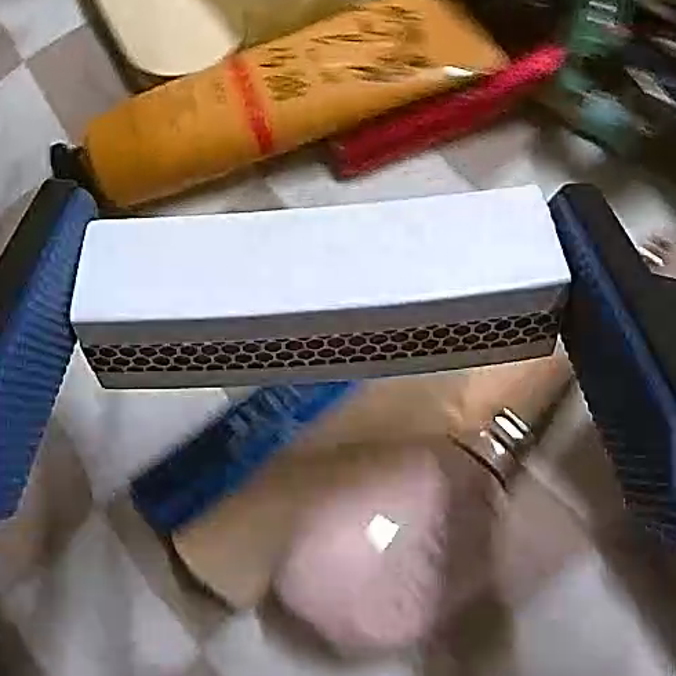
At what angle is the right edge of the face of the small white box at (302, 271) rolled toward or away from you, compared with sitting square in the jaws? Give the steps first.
Normal (right, down, forward): [-0.04, -0.57, -0.82]
Line between the fingertips: [1.00, 0.00, 0.02]
Result: 3 deg toward
